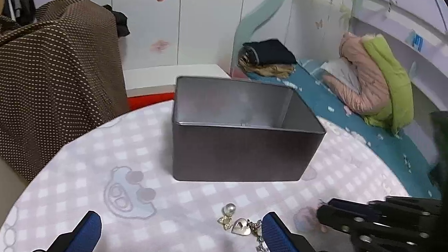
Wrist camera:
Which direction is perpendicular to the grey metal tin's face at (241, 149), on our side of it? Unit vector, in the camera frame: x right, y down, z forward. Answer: [0.13, 0.60, -0.79]
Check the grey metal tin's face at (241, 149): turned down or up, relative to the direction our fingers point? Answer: Down
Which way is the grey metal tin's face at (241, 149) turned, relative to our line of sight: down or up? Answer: Down
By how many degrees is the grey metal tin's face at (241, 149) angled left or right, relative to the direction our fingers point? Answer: Left by 2 degrees
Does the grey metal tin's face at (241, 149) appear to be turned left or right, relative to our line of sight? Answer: Right
